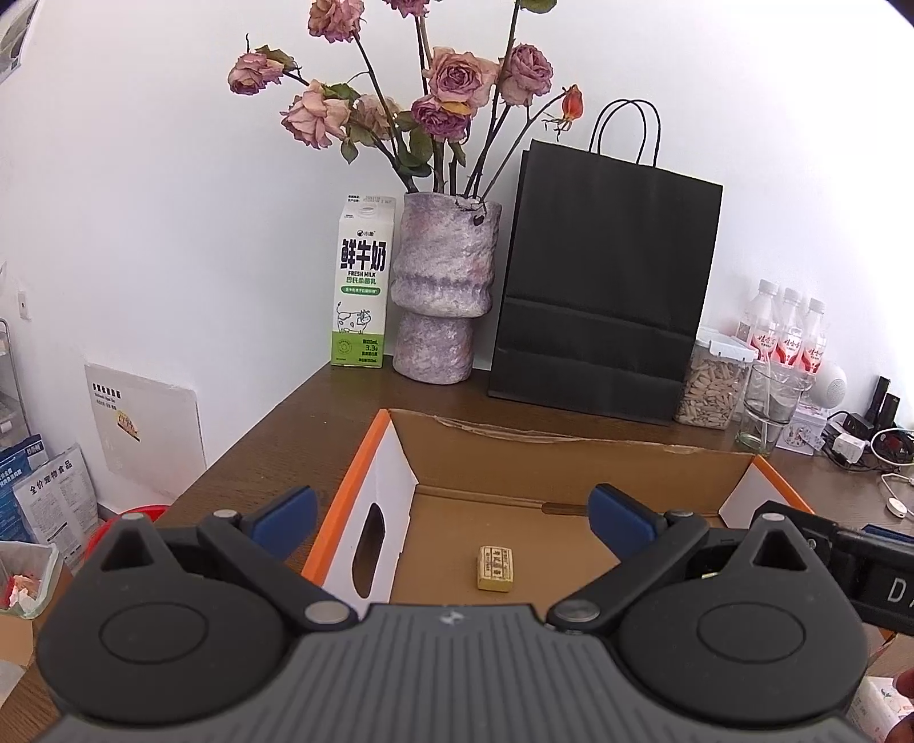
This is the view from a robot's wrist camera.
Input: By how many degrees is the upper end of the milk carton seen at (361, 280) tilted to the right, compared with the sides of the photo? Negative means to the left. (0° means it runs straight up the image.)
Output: 4
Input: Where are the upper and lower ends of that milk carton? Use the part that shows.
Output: (368, 195) and (357, 366)
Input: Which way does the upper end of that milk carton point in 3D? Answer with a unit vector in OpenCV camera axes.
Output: [0.10, -0.94, -0.32]
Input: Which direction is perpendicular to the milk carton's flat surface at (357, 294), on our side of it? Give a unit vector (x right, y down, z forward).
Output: [0.13, 0.34, -0.93]
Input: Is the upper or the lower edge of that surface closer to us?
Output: the upper edge
